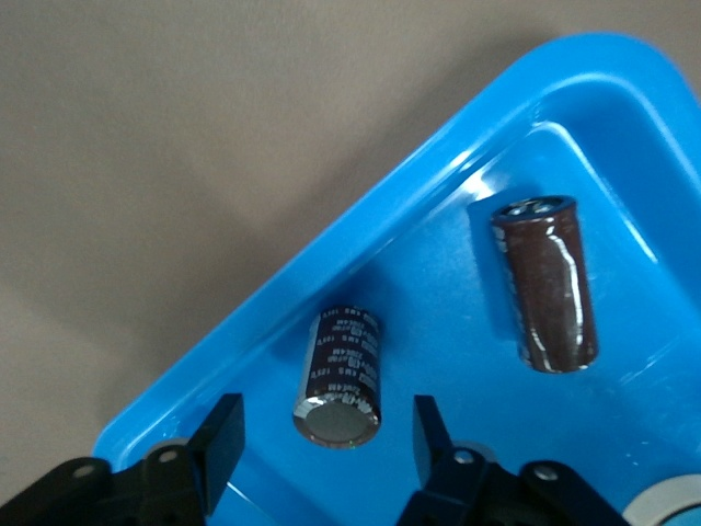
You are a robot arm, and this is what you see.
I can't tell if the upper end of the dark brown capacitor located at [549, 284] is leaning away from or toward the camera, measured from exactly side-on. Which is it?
toward

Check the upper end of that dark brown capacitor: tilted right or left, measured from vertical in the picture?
left

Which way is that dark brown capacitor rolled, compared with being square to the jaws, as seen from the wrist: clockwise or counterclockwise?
counterclockwise

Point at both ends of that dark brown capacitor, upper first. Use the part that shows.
[535, 198] and [562, 372]

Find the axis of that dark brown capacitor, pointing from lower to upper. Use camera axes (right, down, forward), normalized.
x=-0.28, y=-0.92, z=-0.27

